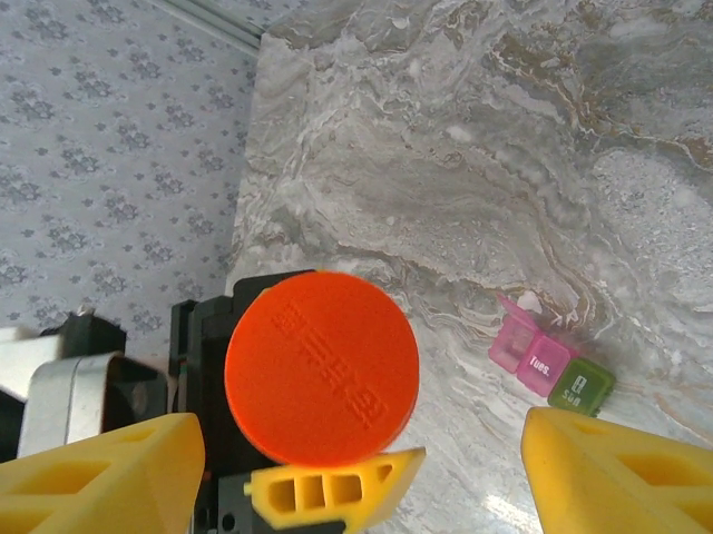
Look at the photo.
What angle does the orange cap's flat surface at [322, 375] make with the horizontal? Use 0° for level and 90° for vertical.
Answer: 47 degrees
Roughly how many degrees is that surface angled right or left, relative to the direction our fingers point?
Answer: 2 degrees right
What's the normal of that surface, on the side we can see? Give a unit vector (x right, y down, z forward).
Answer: (0.01, -0.34, -0.94)
